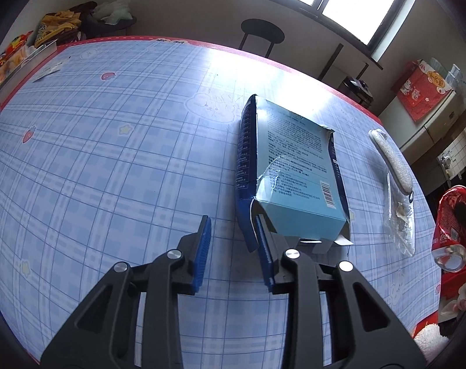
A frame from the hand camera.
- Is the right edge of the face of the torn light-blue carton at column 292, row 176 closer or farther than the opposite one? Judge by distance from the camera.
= farther
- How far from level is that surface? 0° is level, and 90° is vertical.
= 7°
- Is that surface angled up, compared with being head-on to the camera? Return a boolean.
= true
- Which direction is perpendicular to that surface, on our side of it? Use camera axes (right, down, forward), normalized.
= x=0.38, y=-0.45, z=-0.81
